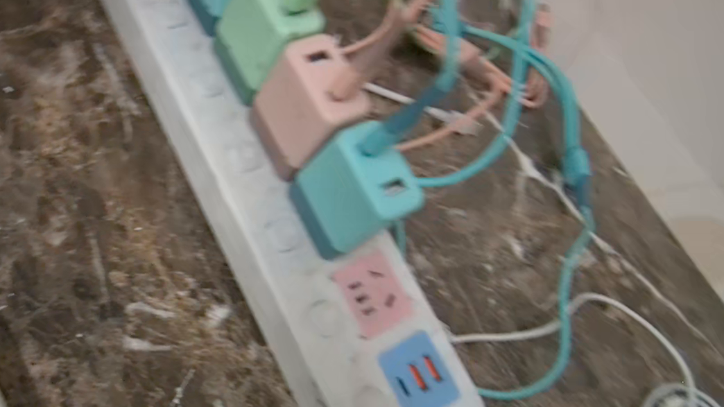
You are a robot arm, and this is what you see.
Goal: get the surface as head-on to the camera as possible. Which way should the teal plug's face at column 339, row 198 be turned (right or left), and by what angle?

Turn it right by 44°

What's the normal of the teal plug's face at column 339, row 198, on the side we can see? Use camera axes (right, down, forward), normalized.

x=-0.64, y=0.25, z=-0.72

